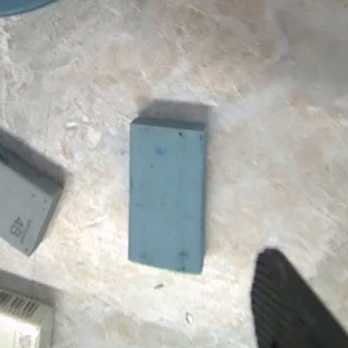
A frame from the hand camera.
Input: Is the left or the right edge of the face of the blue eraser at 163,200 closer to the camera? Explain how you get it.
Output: Normal (right, down, forward): [-0.20, 0.34, -0.92]
Result: Right
